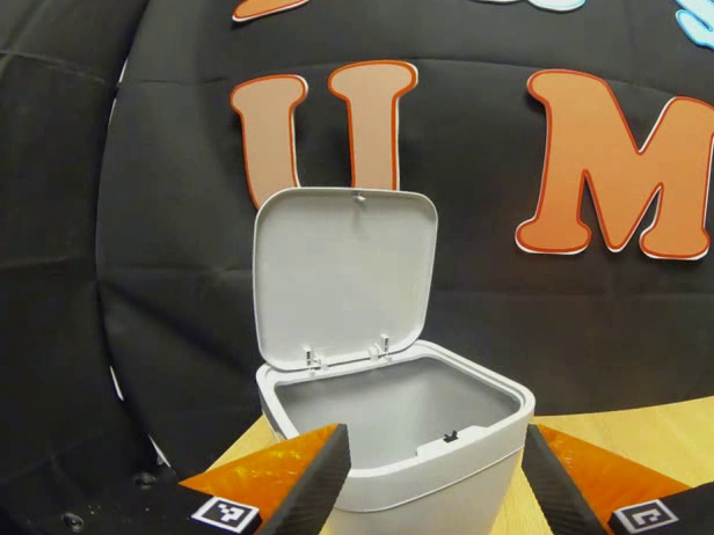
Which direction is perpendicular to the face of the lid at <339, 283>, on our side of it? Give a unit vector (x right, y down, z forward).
x=0.45, y=0.26, z=-0.86
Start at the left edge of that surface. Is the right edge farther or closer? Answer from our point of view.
Farther
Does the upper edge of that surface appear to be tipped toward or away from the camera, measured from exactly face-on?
Toward
